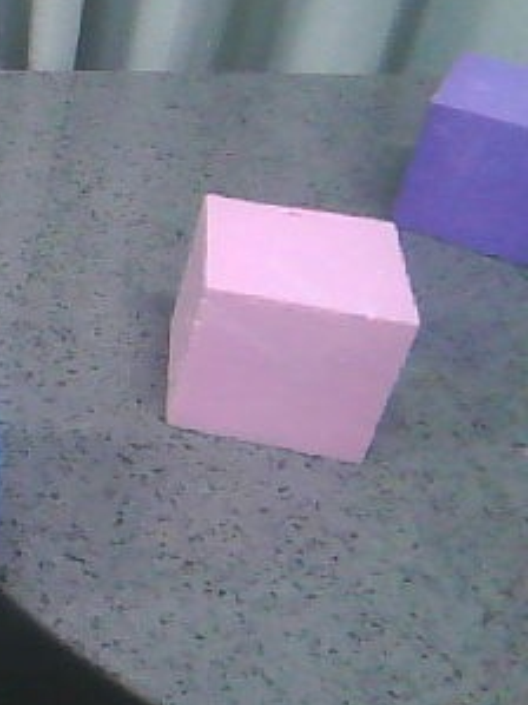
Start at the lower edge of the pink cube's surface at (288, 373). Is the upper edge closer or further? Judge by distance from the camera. closer
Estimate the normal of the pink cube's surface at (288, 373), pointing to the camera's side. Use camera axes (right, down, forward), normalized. (0.00, 0.60, -0.80)
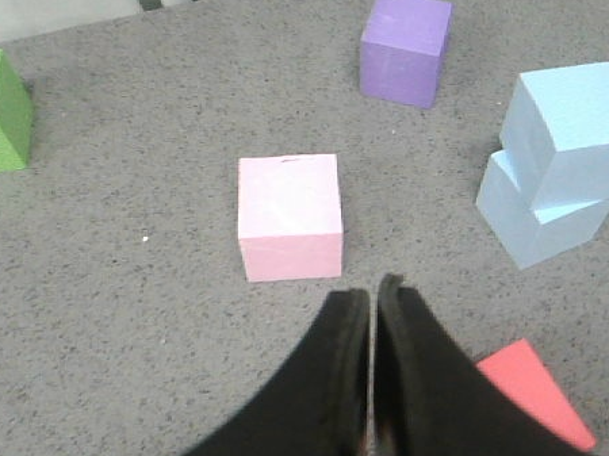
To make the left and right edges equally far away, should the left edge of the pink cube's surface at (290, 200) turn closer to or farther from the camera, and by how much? turn it 5° closer to the camera
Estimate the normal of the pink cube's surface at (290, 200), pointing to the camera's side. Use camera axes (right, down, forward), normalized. (-0.06, -0.51, -0.86)
